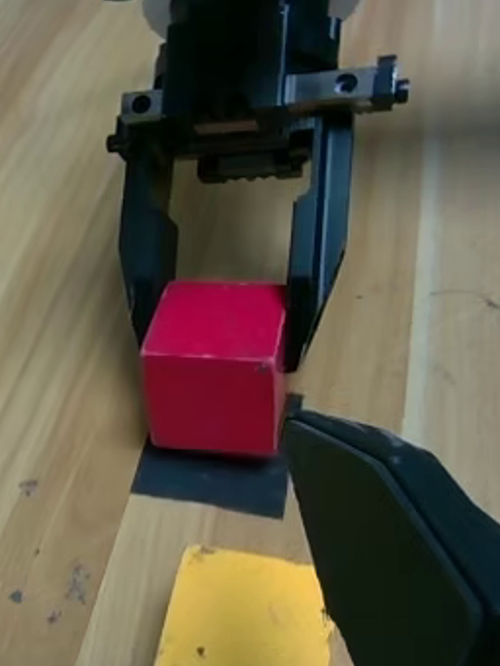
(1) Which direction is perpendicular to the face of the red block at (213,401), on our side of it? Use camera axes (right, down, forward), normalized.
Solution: (-0.14, 0.56, -0.81)
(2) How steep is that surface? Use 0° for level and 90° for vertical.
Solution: 80 deg
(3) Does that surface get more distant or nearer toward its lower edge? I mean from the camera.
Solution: More distant
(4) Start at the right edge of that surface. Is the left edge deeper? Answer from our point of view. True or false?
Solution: True
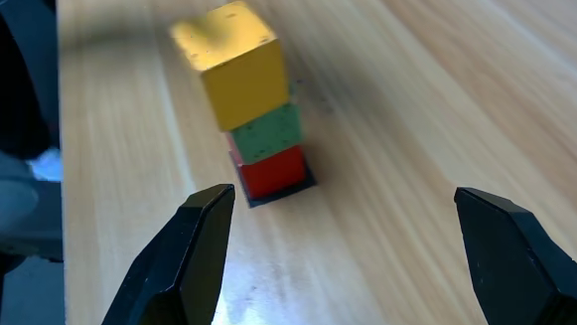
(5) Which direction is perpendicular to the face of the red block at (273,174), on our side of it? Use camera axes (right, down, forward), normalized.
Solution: (0.35, 0.71, -0.61)
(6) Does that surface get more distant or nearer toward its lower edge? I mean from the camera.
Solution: More distant
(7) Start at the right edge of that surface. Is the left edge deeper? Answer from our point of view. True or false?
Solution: False
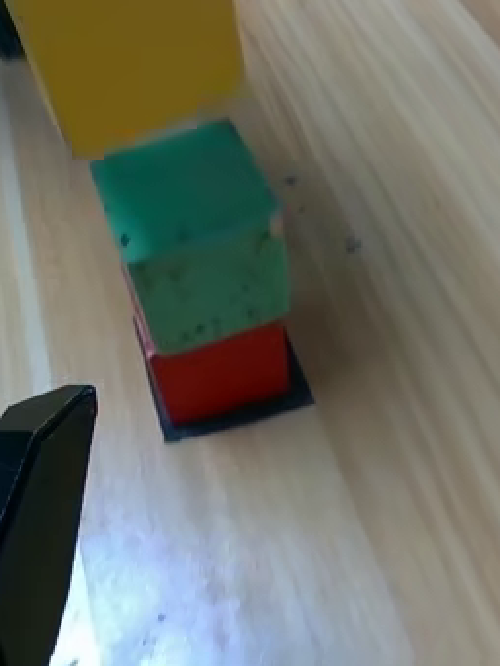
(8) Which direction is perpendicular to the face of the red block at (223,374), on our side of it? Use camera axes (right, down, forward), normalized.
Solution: (0.29, 0.72, -0.63)
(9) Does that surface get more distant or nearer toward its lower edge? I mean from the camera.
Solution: More distant
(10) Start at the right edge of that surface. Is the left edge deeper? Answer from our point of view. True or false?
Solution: False
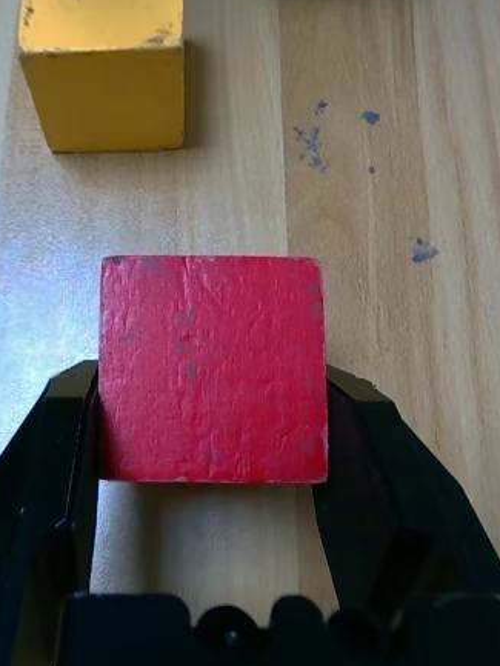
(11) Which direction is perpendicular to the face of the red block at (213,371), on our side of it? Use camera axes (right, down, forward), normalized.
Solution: (0.13, -0.22, -0.97)
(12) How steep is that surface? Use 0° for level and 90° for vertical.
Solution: 7 deg
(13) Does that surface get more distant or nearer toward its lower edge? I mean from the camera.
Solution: Nearer
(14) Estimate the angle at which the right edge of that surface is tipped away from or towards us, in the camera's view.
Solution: 4 deg away
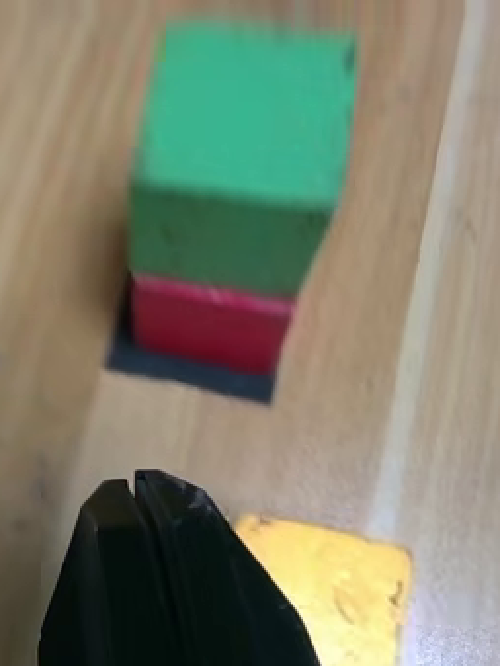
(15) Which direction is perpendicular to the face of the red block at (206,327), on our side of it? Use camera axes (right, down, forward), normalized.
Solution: (-0.16, 0.87, -0.46)
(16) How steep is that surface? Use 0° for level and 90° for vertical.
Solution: 90 deg
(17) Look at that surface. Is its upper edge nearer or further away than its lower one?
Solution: Nearer
